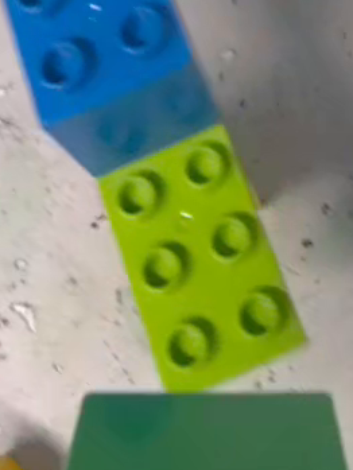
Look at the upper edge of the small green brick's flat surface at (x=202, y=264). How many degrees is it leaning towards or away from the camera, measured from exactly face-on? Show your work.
Normal (right, down, forward): [-0.07, -0.15, -0.99]
Result: 7° away from the camera
